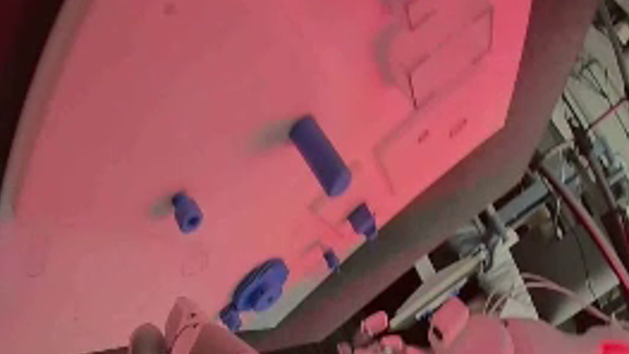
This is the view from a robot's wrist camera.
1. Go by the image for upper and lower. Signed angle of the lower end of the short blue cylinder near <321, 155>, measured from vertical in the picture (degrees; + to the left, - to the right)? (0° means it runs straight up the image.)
-34
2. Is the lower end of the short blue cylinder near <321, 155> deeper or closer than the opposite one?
closer
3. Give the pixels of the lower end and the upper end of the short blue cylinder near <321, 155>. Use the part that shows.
<344, 191> and <297, 121>
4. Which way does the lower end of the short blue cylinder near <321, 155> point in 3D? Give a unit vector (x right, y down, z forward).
x=0.53, y=0.70, z=-0.47
